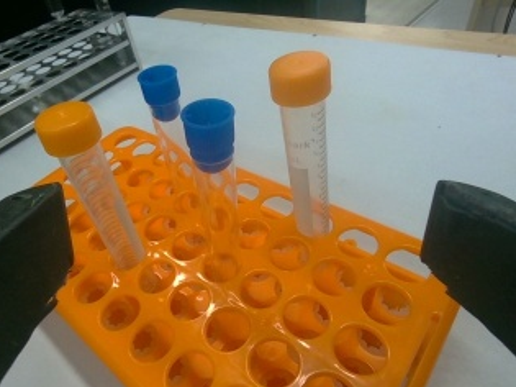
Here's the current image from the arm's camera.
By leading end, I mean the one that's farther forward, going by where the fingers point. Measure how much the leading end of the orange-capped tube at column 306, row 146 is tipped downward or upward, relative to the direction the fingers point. 63° down
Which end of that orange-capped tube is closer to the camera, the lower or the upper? upper
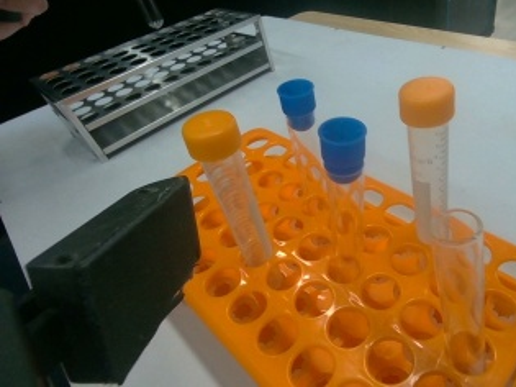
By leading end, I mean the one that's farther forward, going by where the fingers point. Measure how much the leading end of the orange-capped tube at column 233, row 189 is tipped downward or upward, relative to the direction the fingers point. 62° down
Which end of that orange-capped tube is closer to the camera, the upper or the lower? upper
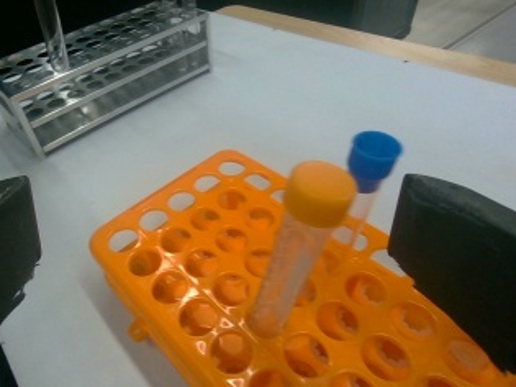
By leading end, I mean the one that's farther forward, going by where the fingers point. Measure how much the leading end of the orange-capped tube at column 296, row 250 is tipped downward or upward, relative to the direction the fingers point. 66° down
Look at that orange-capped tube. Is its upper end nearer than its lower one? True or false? true
